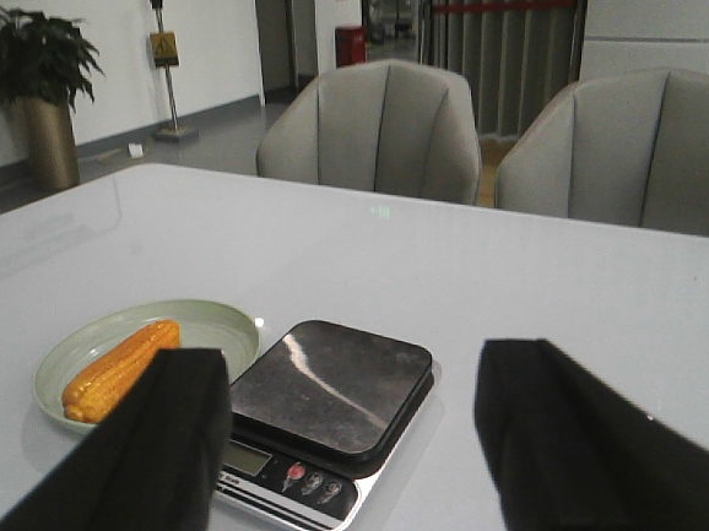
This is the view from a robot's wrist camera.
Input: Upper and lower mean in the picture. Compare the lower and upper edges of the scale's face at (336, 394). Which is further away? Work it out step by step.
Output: Normal (right, down, forward): (-0.04, -0.89, -0.45)
Result: the upper edge
